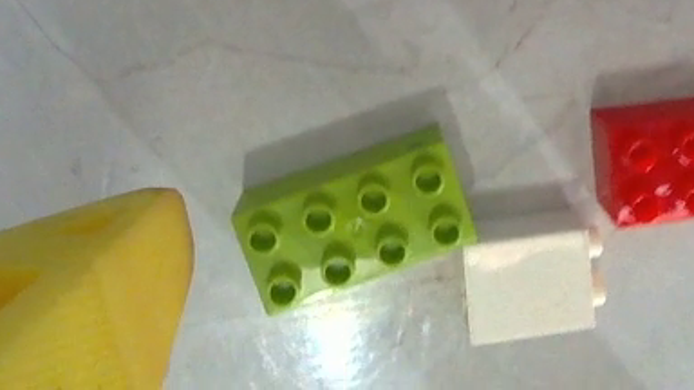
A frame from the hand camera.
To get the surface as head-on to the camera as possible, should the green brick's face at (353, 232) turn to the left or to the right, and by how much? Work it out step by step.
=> Normal (right, down, forward): (-0.04, 0.36, -0.93)
Result: Turn it right by 2°.
